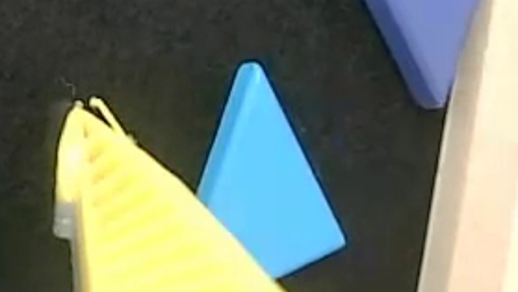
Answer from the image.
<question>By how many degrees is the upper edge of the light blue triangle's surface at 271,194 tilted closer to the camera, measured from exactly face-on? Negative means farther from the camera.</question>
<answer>6</answer>
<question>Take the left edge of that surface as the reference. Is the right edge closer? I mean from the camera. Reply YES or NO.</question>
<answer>NO</answer>
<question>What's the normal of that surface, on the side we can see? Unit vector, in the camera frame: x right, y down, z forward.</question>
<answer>[0.33, 0.04, -0.94]</answer>
